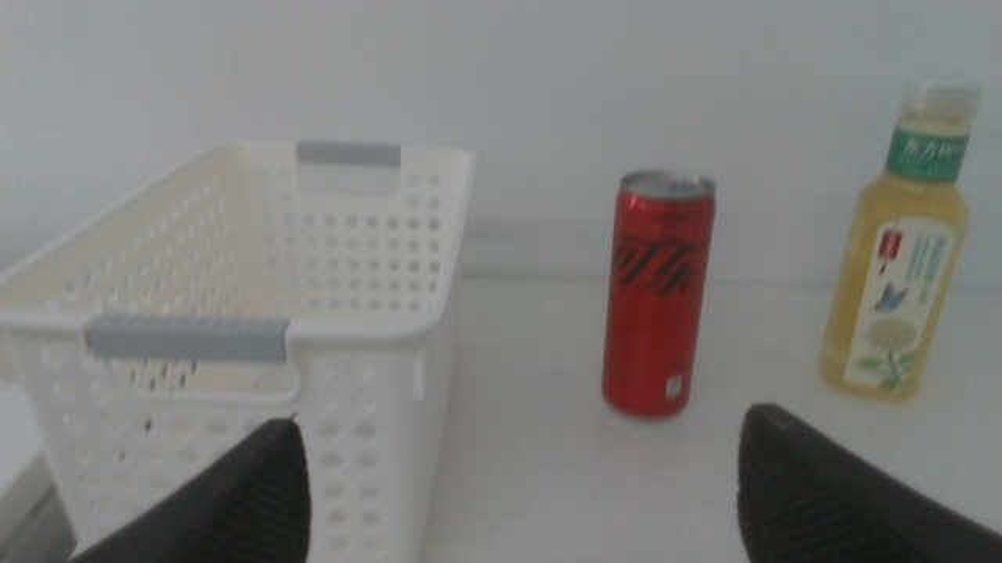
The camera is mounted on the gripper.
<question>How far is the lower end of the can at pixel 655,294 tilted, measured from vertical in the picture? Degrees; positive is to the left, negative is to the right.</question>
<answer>7</answer>
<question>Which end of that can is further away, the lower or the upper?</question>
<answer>lower</answer>
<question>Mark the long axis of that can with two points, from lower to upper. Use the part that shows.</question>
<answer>640,417 and 670,171</answer>
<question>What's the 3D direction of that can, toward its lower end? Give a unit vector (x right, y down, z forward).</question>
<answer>(-0.01, 0.89, 0.46)</answer>
